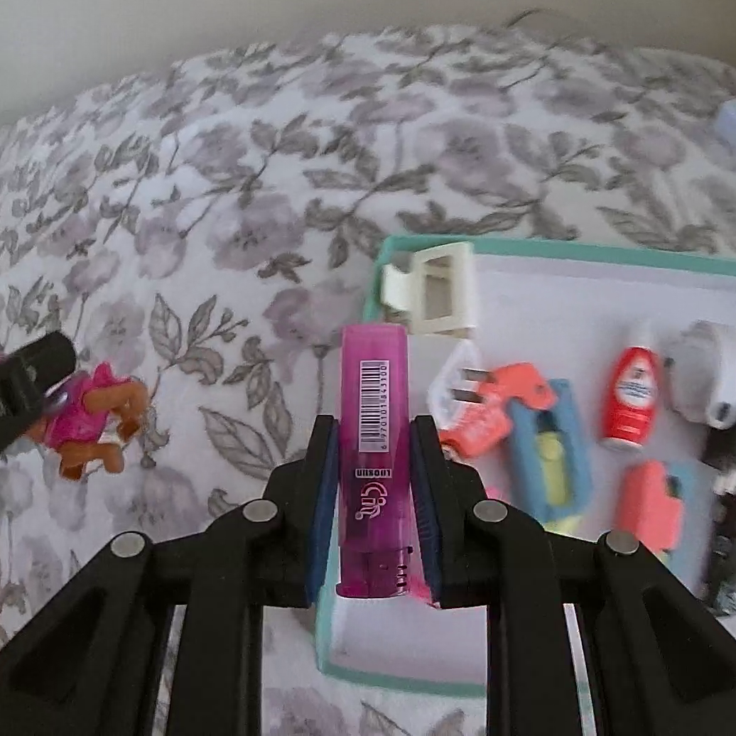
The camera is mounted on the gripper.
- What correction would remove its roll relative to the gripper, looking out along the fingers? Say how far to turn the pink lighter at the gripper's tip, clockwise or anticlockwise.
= 0 degrees
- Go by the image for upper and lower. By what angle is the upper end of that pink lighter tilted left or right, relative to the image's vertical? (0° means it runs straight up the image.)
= 0 degrees
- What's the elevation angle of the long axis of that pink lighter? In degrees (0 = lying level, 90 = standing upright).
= 5 degrees
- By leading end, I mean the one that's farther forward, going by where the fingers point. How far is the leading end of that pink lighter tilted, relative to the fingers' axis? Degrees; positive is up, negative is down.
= 54
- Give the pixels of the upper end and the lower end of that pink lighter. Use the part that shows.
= column 374, row 323 and column 375, row 598
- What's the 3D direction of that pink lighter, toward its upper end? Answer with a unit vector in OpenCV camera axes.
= [0.00, -0.97, 0.25]
